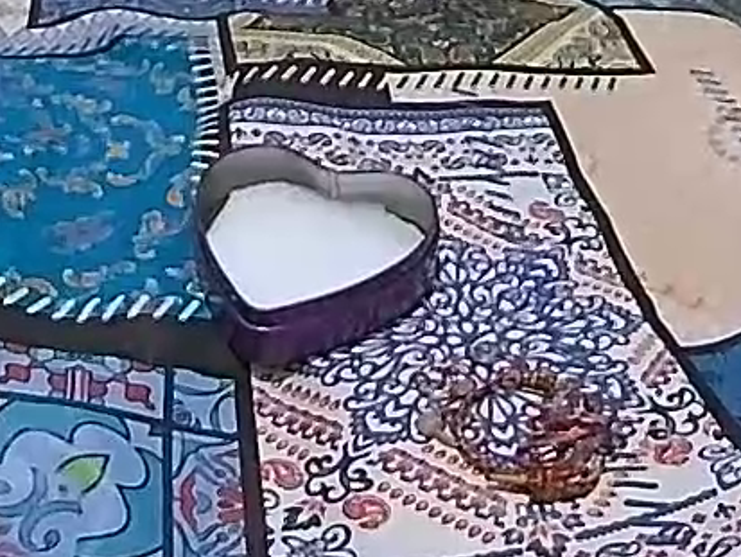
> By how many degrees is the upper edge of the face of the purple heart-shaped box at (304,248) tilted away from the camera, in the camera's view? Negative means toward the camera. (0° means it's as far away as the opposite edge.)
45
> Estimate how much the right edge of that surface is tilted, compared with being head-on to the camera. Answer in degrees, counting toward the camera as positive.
-1
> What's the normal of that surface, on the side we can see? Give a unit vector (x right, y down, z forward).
x=0.04, y=-0.69, z=-0.72
